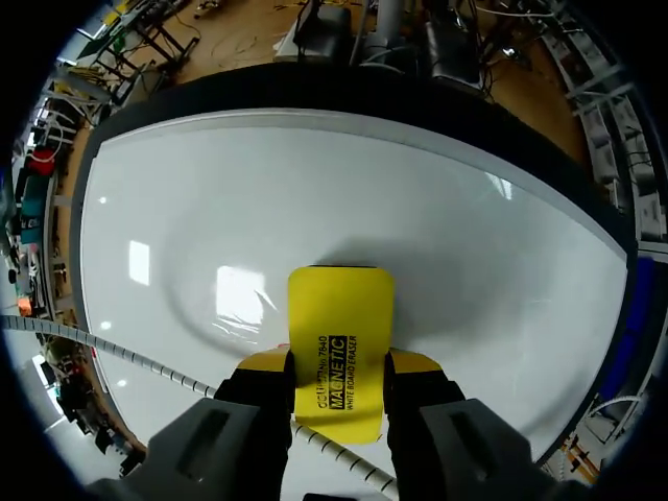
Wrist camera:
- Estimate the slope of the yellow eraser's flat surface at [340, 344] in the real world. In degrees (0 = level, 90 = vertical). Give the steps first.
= Normal (right, down, forward): x=0.01, y=-0.10, z=-1.00
Up: x=-0.08, y=0.05, z=-1.00
Result: 9 degrees
